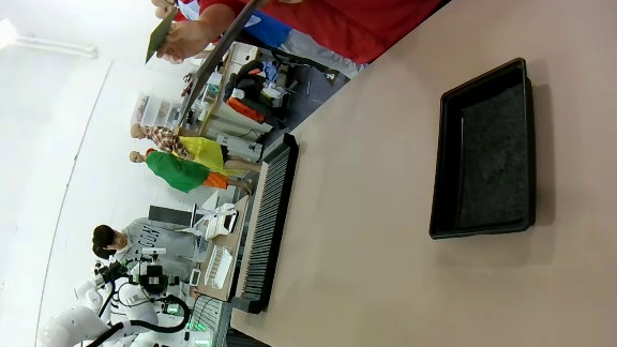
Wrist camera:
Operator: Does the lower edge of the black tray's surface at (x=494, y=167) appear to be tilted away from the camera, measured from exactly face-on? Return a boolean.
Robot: False
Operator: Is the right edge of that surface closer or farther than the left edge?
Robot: Closer
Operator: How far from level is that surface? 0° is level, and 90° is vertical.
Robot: 1°
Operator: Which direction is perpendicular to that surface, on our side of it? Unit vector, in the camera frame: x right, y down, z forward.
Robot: (-0.89, -0.30, -0.33)
